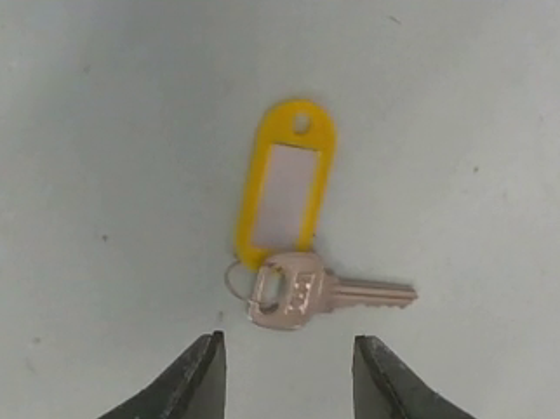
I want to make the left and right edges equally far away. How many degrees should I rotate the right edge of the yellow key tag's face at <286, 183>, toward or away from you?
Turn it 18 degrees toward me
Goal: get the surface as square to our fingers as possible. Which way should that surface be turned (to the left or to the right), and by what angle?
Turn it 21 degrees left
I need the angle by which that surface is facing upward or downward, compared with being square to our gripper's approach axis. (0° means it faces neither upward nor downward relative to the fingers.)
31 degrees up
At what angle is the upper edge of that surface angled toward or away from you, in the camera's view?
12 degrees toward
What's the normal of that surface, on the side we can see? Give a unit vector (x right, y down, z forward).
[0.29, 0.24, -0.93]
